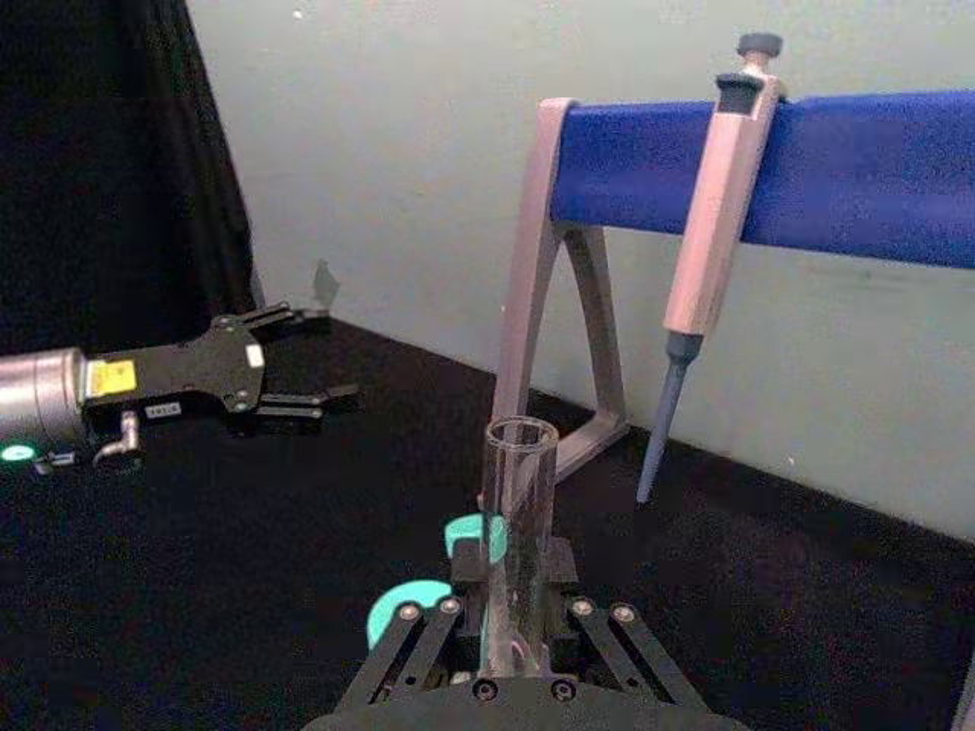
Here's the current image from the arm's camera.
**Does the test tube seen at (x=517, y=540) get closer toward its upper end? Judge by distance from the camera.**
yes

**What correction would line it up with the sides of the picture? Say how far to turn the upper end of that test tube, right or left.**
turn it left by 2 deg

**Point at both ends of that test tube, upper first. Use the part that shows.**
(x=520, y=416) and (x=513, y=678)

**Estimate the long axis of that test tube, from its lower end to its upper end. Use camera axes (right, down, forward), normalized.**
x=0.01, y=-0.97, z=-0.24

